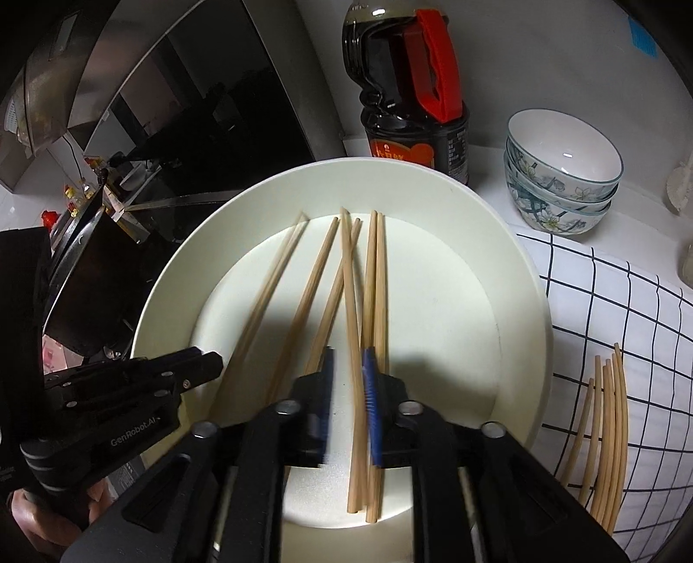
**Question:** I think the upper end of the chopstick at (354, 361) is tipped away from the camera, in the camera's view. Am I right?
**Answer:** yes

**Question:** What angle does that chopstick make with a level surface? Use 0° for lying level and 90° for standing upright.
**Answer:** 0°

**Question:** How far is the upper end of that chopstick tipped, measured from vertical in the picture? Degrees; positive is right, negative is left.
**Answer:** -4

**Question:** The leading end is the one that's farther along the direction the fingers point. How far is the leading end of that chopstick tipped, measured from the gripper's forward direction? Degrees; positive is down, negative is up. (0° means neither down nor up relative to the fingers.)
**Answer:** -44

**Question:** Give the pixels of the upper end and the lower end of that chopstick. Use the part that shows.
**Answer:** (344, 207) and (364, 512)

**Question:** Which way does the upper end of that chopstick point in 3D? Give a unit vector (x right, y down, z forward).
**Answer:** (-0.05, -0.83, 0.56)

